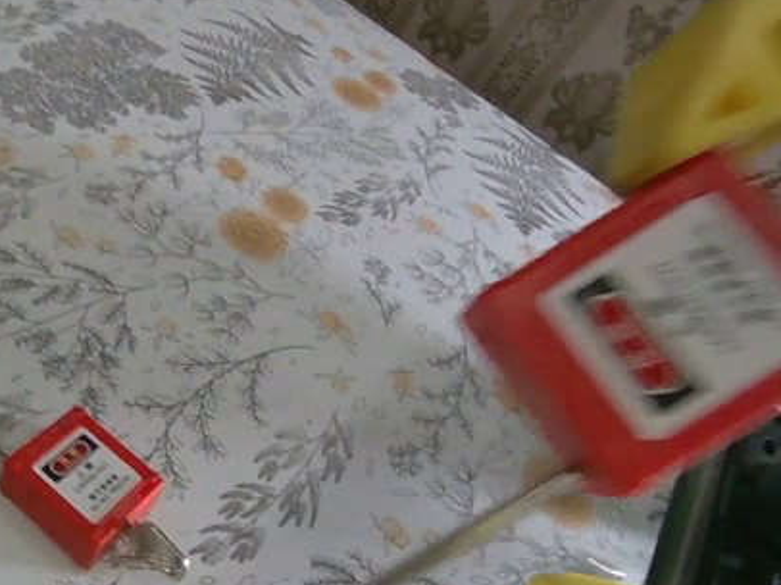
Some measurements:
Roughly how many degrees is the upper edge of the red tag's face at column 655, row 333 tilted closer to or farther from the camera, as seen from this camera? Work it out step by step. Normal (right, down, forward): (0.11, -0.22, -0.97)
Result: 11 degrees farther.
